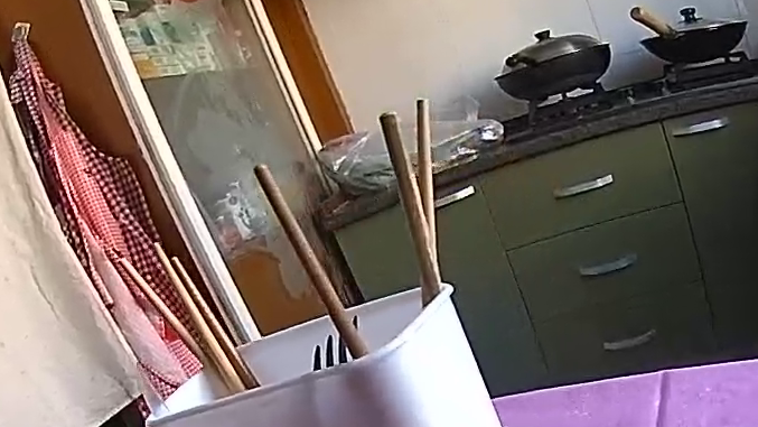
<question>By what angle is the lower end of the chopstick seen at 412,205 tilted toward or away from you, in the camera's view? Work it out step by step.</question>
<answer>Ends: lower 438,300; upper 388,111
Axis, upper to lower (right, down, forward): [0.27, 0.96, 0.01]
Result: Away from me by 1°.</answer>
